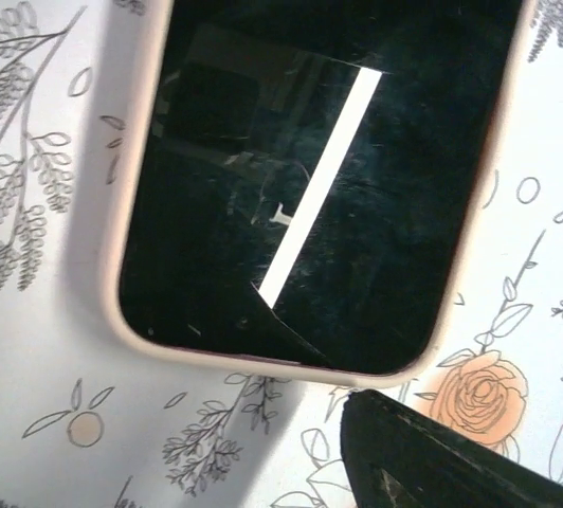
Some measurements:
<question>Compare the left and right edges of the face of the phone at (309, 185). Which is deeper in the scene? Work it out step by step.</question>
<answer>Normal (right, down, forward): [0.41, 0.10, -0.91]
Result: Right.</answer>
